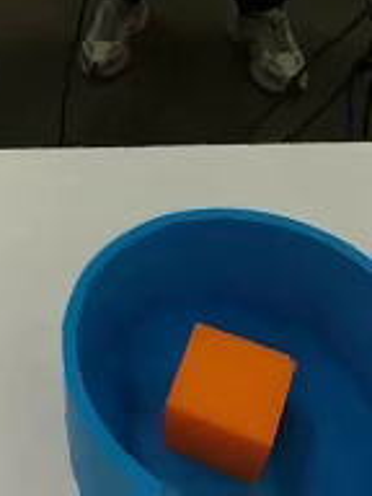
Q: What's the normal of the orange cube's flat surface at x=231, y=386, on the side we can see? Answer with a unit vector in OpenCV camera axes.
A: [0.11, -0.55, -0.83]
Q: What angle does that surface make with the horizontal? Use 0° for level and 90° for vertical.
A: 2 degrees.
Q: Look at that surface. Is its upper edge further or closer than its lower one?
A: Further.
